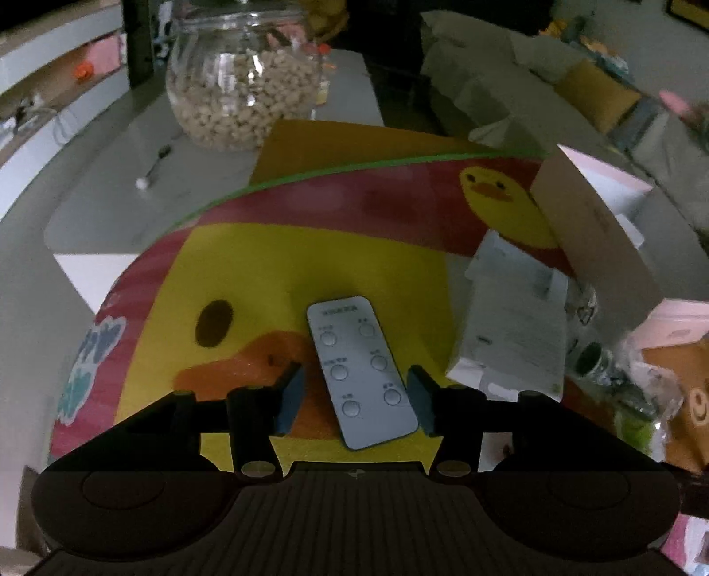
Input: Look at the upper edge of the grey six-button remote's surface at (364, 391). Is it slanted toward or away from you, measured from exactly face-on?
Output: away
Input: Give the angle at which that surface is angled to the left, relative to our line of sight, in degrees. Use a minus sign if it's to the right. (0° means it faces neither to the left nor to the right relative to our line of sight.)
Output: -4
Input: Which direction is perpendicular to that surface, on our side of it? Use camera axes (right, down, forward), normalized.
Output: (0.04, -0.53, -0.84)
